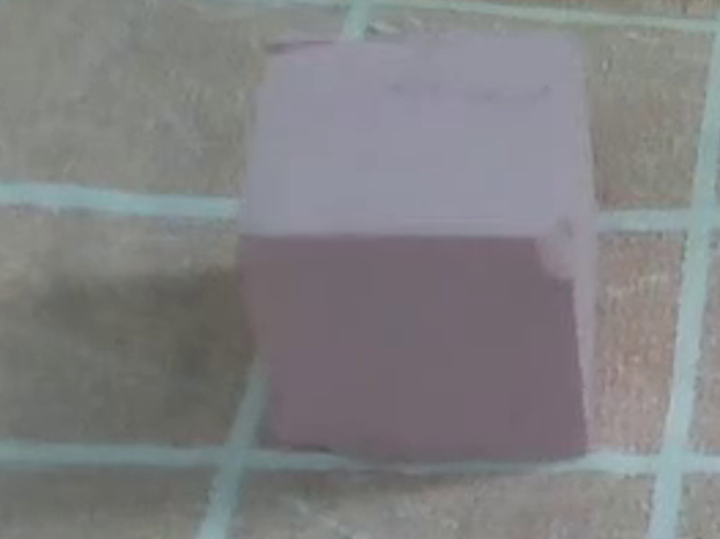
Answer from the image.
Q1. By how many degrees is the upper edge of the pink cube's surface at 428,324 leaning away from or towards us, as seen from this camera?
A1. Towards us by 48 degrees

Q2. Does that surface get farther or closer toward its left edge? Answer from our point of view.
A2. Farther

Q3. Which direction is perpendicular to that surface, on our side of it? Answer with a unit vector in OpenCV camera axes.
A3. [-0.19, 0.72, -0.67]

